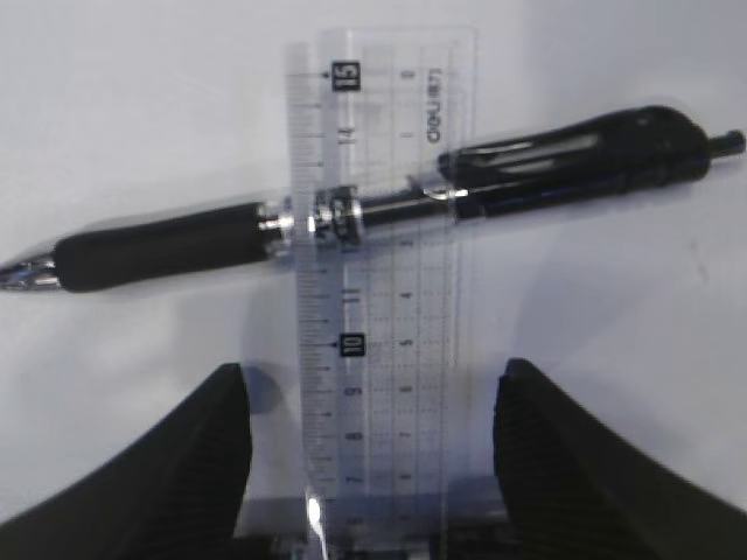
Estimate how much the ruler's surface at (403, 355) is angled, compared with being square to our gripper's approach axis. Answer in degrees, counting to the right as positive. 6
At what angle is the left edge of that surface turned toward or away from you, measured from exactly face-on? 11 deg toward
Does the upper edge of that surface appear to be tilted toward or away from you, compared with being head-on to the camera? toward
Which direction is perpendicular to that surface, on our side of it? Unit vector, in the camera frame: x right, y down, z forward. x=0.13, y=0.23, z=-0.96
